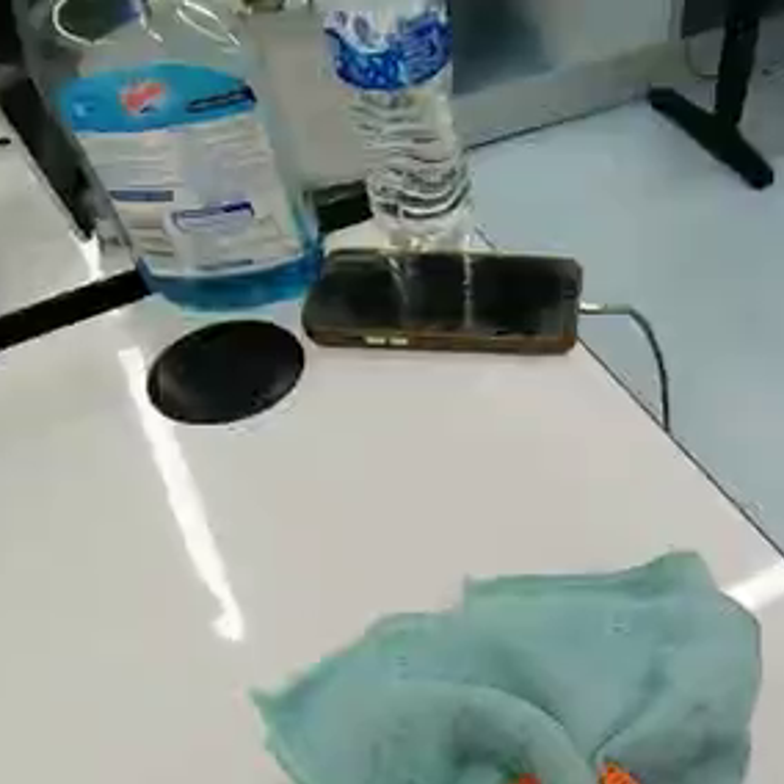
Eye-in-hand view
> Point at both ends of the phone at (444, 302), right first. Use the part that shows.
(579, 314) and (300, 290)
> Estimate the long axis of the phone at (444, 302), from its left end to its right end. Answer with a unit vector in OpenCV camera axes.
x=0.94, y=0.04, z=-0.34
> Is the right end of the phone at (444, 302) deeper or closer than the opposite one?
closer
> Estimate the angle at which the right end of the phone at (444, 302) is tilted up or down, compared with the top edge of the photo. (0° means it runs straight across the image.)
5° down
